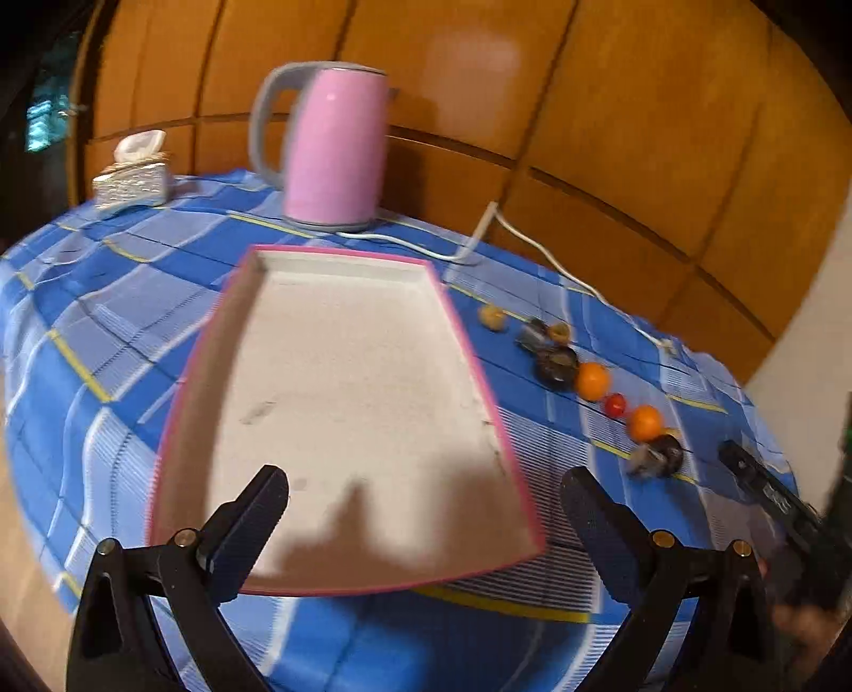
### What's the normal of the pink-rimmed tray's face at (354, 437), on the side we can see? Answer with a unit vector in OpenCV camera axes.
[0.25, -0.76, -0.60]

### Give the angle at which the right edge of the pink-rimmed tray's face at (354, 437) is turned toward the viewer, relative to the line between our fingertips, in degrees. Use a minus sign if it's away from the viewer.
-14

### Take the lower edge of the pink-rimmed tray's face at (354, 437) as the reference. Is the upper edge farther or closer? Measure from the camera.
Farther.

